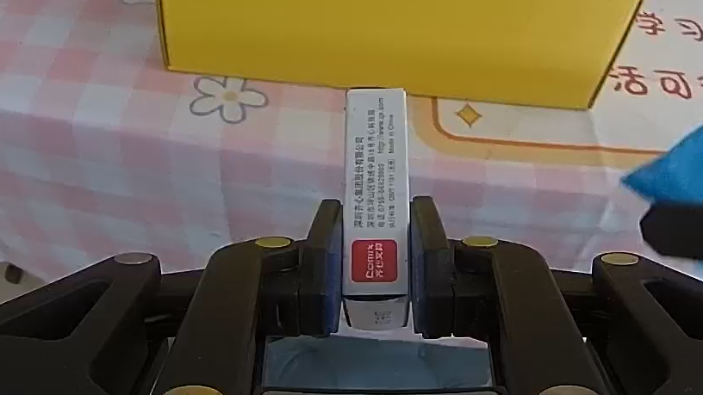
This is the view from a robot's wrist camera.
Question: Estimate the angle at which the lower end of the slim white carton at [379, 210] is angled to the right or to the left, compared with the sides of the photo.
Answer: 0 degrees.

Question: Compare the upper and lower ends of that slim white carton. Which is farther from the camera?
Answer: The upper end.

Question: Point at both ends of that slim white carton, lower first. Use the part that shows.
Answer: [378, 330] and [379, 89]

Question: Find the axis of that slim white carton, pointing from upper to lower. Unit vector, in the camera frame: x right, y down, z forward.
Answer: [-0.03, 0.80, -0.59]

